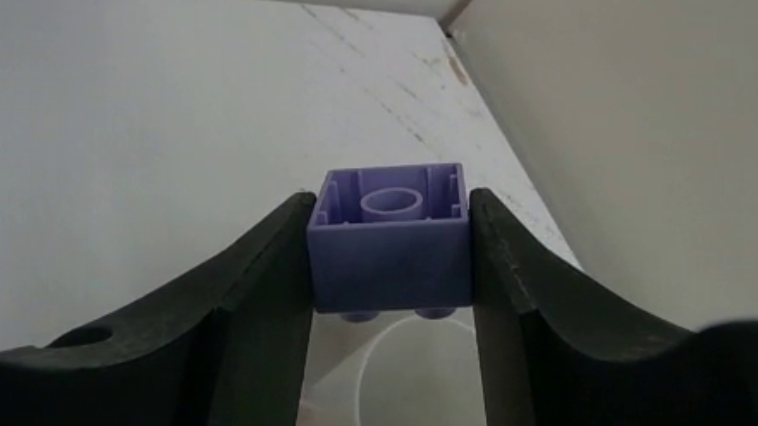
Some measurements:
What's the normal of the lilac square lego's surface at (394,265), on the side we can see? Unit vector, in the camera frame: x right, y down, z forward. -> [-0.01, 0.38, -0.93]
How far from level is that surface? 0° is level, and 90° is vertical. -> 63°
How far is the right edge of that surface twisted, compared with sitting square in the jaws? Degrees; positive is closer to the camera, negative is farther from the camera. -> -3
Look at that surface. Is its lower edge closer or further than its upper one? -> further
